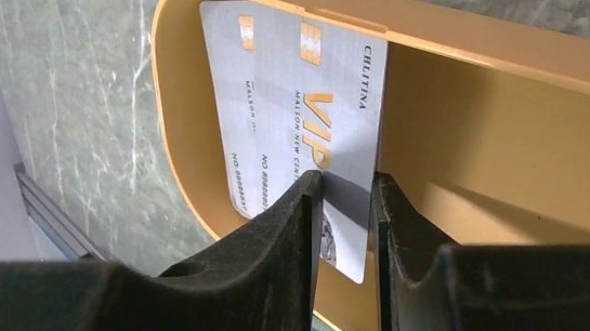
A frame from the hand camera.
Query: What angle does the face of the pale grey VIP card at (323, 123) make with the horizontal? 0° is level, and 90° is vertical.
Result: 1 deg
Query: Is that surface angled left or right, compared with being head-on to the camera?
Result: Left
